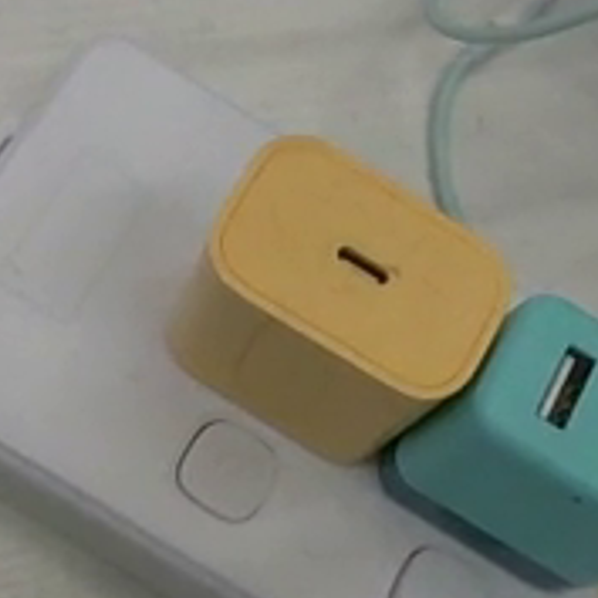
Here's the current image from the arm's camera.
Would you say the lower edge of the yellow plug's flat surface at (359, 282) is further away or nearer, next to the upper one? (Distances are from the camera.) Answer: nearer
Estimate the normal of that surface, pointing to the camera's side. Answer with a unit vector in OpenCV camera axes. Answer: (0.23, -0.33, -0.92)
